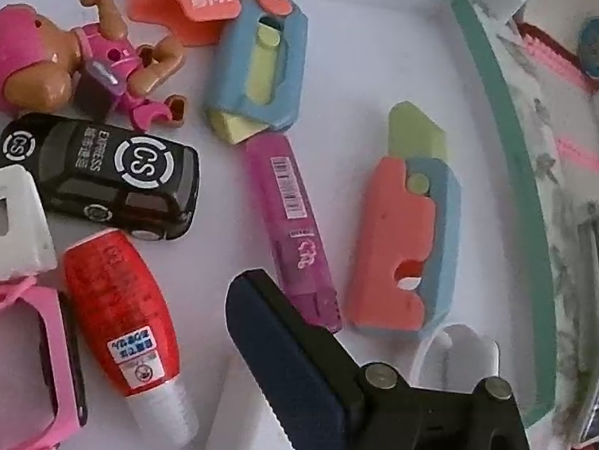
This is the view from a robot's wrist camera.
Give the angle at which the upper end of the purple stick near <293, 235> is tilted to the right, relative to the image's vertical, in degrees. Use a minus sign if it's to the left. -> -19
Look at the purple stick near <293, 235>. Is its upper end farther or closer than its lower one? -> farther
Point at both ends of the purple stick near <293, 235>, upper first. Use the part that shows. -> <256, 136> and <324, 337>
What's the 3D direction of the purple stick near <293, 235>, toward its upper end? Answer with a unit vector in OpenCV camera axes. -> x=-0.34, y=-0.87, z=0.36
